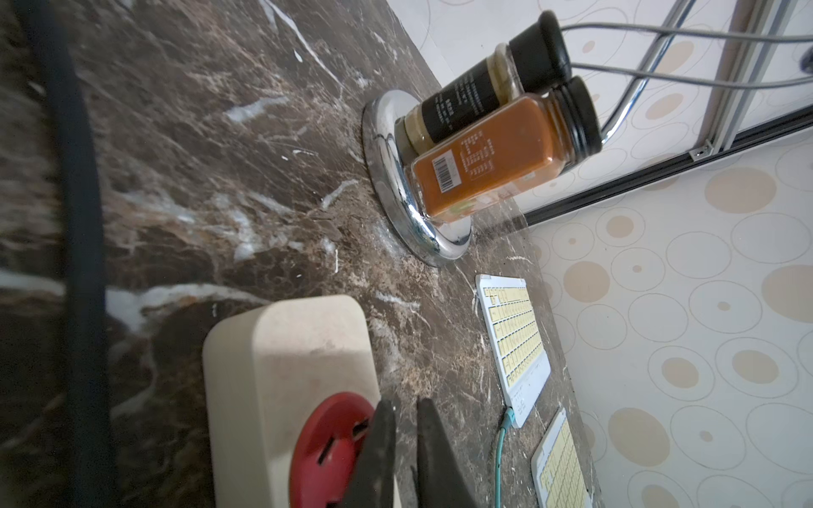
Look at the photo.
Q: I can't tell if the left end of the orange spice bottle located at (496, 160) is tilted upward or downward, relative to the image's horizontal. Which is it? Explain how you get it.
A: Ends: left (419, 200); right (594, 109)
Result: downward
